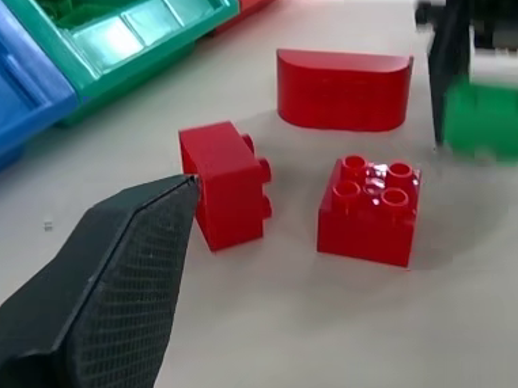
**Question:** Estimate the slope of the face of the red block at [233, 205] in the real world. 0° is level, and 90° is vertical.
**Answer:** 86 deg

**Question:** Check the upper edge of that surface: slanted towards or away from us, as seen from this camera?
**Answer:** towards

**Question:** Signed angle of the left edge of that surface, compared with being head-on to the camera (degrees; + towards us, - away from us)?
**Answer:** 20

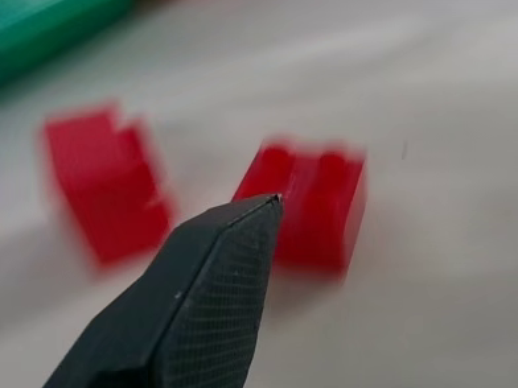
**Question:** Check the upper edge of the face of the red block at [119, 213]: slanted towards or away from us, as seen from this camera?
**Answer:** towards

